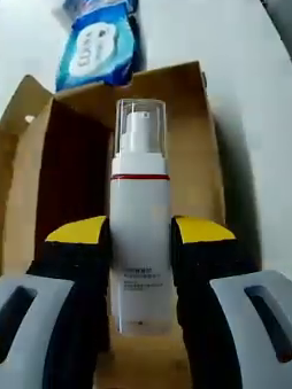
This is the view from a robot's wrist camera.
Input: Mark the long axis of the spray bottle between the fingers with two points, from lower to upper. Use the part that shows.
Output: (143, 334) and (138, 100)
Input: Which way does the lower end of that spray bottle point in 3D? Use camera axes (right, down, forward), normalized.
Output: x=0.03, y=0.98, z=-0.17
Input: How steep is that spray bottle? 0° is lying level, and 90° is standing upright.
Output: 1°
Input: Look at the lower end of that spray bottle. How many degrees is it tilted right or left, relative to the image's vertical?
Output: right by 1°
